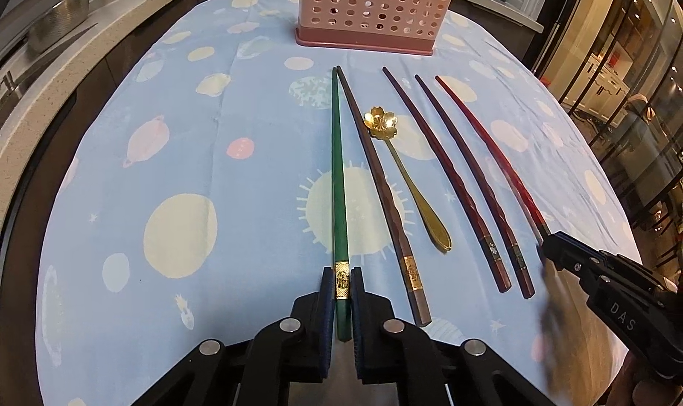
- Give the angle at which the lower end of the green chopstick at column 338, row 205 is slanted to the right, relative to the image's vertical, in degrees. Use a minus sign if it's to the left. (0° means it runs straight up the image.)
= 2
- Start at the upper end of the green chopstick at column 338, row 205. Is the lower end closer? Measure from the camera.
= yes
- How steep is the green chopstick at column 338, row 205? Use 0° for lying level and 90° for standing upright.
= 2 degrees
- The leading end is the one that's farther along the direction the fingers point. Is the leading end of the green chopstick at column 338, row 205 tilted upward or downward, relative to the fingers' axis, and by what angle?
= 42 degrees upward
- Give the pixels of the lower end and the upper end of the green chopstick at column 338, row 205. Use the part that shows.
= column 344, row 342 and column 334, row 68
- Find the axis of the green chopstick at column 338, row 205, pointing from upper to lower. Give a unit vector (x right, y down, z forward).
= (0.04, 0.84, -0.55)
